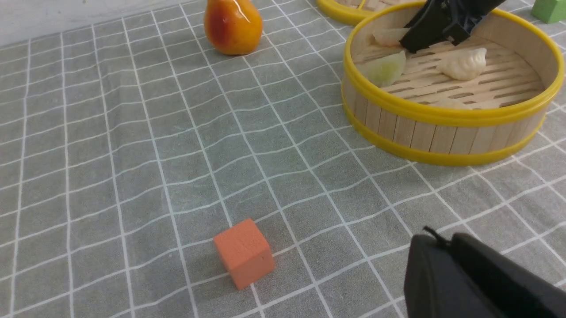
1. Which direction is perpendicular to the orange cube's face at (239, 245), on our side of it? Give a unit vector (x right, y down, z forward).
(-0.06, -0.69, -0.72)
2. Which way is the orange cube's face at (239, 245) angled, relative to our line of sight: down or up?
Up
